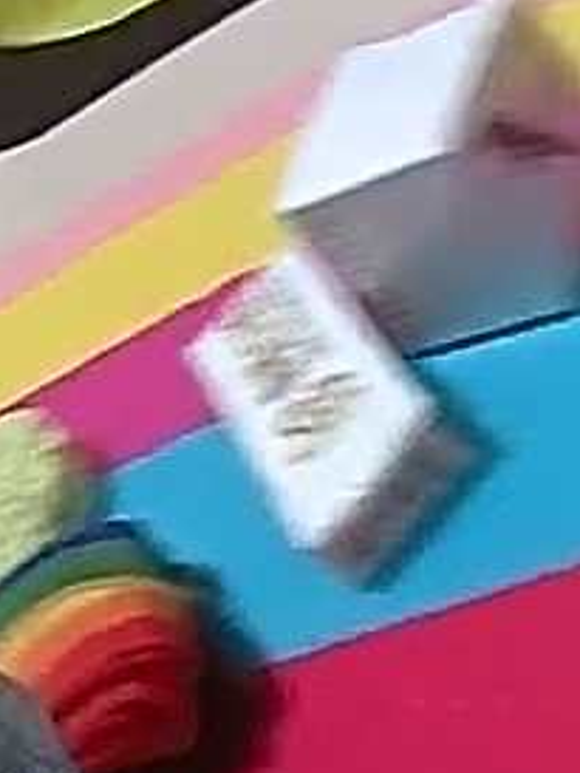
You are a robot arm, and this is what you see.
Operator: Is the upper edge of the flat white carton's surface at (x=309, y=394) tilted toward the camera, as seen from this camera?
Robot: no
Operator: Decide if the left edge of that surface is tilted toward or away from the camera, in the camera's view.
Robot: away
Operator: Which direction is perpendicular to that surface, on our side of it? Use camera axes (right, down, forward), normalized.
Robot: x=-0.69, y=-0.54, z=-0.48
